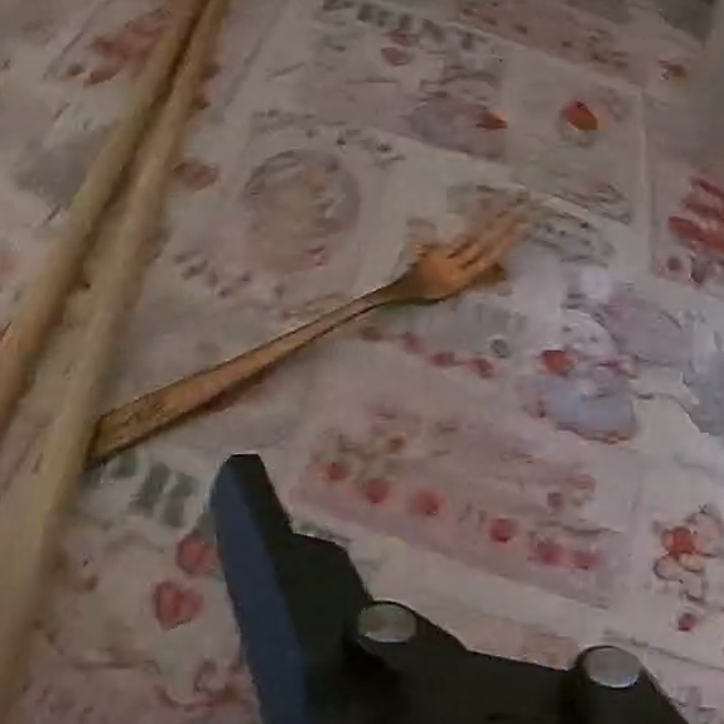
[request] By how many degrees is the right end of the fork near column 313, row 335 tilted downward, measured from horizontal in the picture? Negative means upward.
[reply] -26
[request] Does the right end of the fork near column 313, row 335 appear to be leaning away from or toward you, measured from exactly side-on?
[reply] Away
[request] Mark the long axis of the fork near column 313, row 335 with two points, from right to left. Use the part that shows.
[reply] column 537, row 217 and column 81, row 442
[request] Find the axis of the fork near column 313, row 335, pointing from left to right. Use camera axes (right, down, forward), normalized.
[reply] x=0.81, y=-0.41, z=0.41
